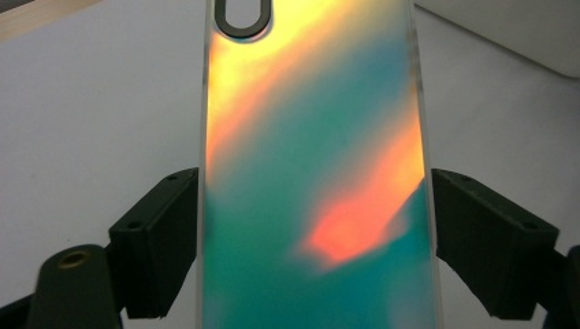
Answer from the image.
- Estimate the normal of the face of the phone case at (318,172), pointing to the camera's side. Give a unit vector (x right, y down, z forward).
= (0.06, -0.15, -0.99)
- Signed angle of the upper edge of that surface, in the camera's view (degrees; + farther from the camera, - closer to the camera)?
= 7
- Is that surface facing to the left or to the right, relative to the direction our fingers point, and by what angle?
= to the right by 4°
